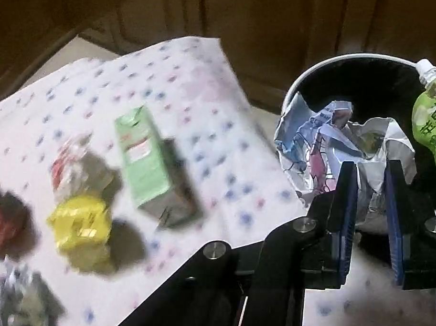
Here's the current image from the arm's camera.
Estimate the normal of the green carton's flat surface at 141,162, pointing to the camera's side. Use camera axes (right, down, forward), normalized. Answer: [-0.21, -0.49, -0.84]
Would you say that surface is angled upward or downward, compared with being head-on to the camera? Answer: upward
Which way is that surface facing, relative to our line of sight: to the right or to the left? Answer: to the left
